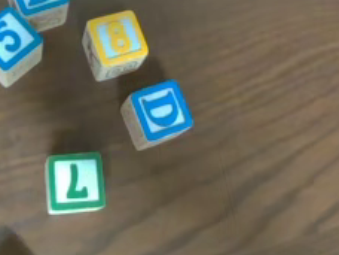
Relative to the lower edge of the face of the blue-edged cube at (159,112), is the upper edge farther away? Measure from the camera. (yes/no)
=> Yes.
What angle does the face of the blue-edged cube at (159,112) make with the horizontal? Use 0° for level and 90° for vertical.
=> 1°.
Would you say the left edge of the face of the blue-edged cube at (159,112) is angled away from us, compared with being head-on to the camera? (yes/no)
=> No.
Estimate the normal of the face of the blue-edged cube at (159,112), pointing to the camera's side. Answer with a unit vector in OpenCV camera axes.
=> x=0.28, y=-0.23, z=-0.93
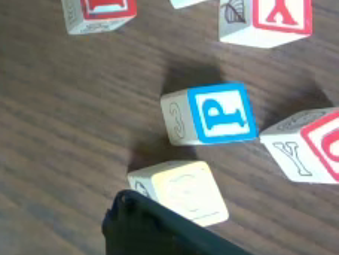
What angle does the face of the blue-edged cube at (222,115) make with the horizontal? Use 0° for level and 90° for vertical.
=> 2°.
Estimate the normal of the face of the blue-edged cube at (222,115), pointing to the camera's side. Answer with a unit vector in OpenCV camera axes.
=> x=0.42, y=-0.09, z=-0.90
